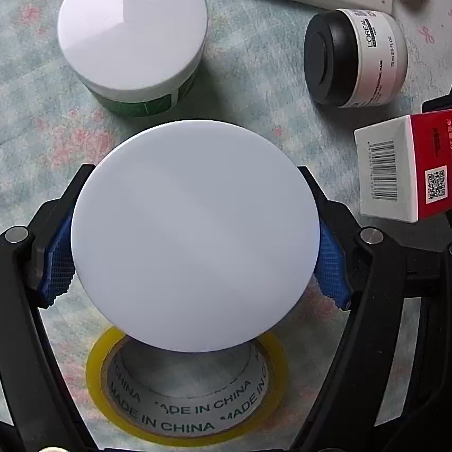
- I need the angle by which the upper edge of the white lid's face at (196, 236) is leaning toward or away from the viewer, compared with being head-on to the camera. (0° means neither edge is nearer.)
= 3° toward
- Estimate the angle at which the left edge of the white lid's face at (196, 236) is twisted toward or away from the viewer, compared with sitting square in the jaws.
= 0°
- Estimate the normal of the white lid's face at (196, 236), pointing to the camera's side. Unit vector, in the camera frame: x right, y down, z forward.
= x=0.11, y=0.03, z=-0.99
